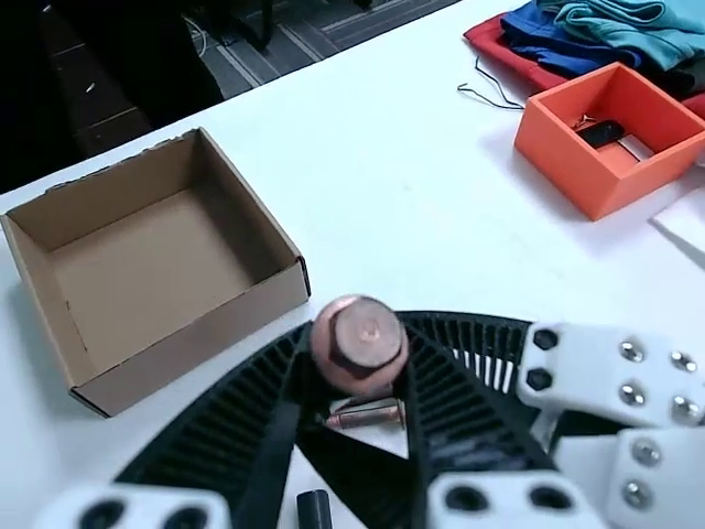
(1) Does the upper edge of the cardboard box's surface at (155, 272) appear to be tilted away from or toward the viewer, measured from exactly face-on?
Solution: away
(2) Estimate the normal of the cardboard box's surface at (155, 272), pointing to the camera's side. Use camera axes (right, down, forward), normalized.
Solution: x=-0.02, y=-0.54, z=-0.84
